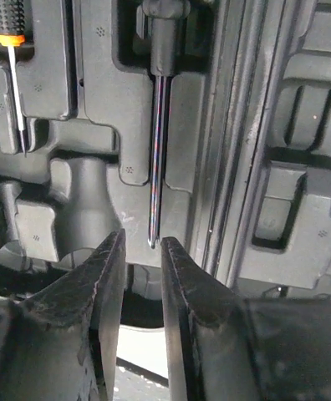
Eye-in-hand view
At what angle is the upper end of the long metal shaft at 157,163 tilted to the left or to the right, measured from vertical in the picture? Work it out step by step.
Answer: Ends: upper 162,76; lower 153,247
Result: 3 degrees right
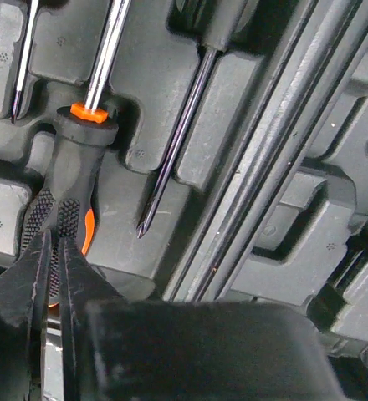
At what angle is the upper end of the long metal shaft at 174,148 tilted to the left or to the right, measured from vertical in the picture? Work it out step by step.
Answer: Ends: upper 213,48; lower 139,237
Result: 21 degrees right
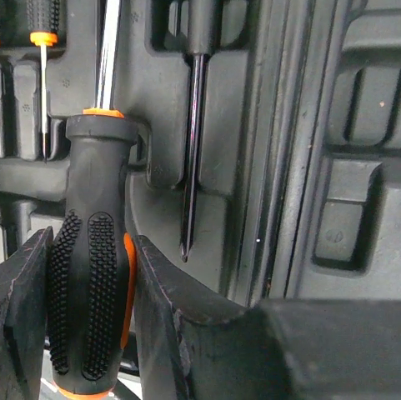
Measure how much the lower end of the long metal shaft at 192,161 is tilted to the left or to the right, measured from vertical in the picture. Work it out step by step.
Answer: Ends: lower 185,262; upper 200,54
Result: 4 degrees left
